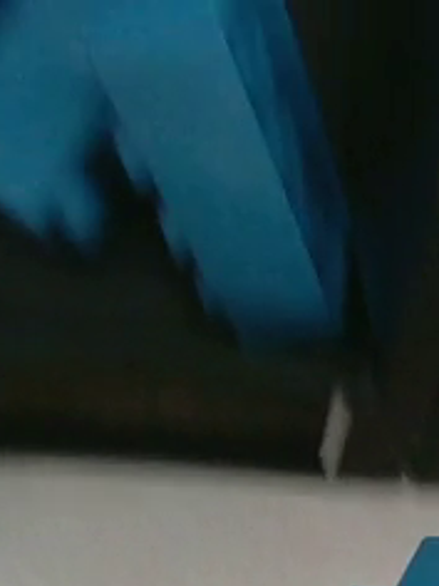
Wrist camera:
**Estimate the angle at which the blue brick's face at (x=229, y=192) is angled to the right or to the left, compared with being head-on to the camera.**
left by 6 deg

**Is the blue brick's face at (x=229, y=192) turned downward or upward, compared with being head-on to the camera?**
down

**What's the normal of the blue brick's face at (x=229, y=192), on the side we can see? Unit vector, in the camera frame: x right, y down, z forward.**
x=-0.08, y=0.62, z=-0.78

